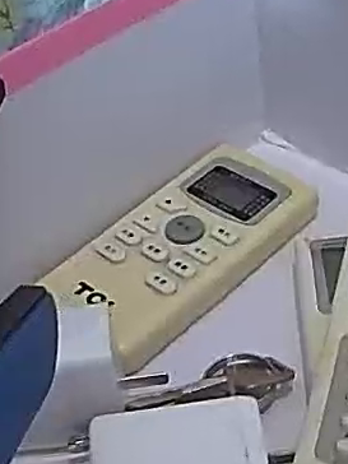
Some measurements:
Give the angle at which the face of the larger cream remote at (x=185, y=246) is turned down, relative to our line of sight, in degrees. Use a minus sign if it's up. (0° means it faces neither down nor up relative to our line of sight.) -45
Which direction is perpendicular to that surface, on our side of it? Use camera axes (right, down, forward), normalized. (-0.09, -0.71, -0.70)
